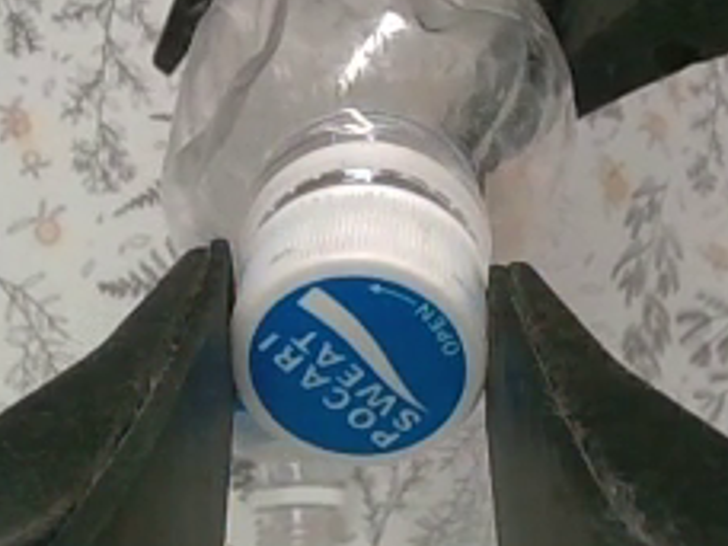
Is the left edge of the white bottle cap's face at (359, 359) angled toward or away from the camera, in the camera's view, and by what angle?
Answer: 1° away.
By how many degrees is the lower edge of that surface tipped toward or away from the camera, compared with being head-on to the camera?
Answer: 36° away.
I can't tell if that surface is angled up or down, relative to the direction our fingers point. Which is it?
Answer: Up.
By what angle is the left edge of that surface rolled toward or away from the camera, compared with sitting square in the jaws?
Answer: 0°.
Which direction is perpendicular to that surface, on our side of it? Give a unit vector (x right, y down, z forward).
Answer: x=-0.01, y=0.53, z=-0.85
